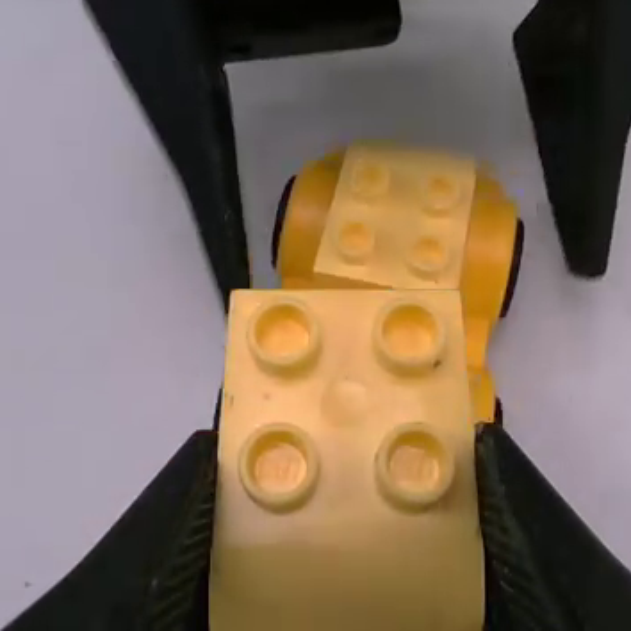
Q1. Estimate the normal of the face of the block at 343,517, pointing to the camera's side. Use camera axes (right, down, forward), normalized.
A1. x=-0.02, y=-0.24, z=-0.97

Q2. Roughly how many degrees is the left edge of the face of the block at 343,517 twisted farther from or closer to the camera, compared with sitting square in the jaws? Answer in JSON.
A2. {"direction": "closer", "degrees": 1}

